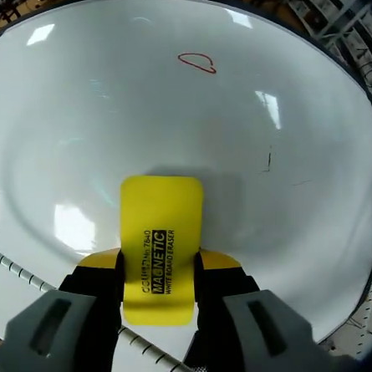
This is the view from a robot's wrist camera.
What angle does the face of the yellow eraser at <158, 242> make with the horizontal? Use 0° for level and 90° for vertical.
2 degrees
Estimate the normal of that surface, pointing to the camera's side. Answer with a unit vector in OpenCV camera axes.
(0.18, -0.07, -0.98)
